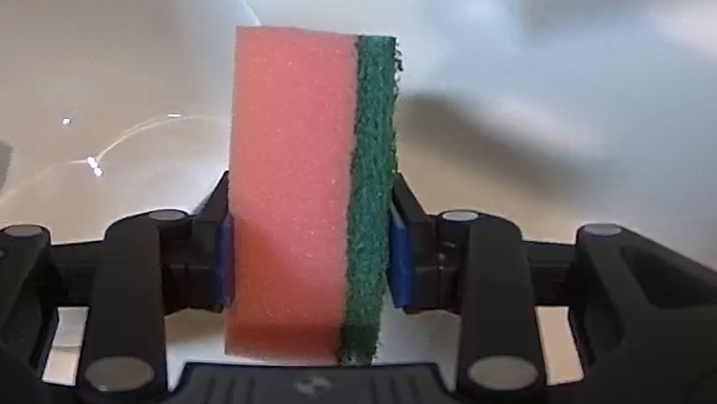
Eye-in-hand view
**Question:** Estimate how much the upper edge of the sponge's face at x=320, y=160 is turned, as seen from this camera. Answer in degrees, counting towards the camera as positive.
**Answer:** 1

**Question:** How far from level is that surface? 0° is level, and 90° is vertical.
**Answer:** 39 deg

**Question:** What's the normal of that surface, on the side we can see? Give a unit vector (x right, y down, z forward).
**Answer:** [0.03, 0.07, -1.00]

